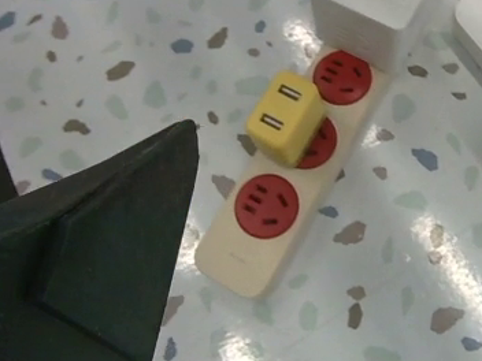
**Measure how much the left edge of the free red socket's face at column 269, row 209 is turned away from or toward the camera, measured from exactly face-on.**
away by 9°

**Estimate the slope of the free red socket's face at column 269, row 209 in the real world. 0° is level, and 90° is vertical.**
1°

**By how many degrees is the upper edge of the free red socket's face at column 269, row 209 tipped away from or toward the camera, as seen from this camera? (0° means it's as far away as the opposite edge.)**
away by 9°

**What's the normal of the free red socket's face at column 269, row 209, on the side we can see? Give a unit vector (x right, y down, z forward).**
[-0.20, -0.20, -0.96]

